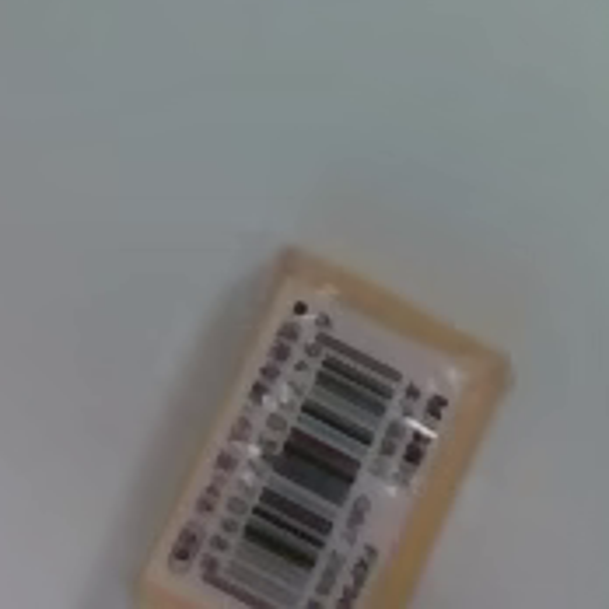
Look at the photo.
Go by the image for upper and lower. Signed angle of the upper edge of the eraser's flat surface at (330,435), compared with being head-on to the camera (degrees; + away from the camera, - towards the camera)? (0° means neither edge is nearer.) -5
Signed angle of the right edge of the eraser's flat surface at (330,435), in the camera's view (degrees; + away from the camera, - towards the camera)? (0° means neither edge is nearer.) 2
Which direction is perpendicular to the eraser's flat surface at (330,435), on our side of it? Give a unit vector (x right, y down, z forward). (0.03, 0.03, -1.00)
